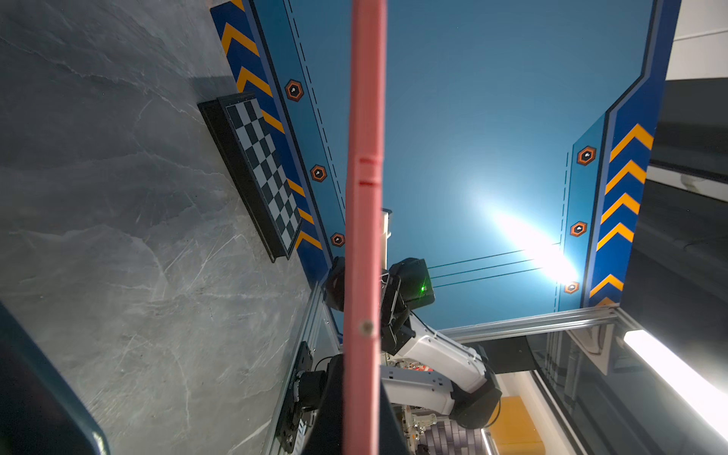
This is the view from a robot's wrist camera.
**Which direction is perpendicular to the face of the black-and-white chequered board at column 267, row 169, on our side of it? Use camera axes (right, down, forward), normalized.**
x=0.97, y=-0.20, z=-0.13

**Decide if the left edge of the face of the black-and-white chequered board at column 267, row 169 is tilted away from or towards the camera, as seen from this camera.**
Towards.

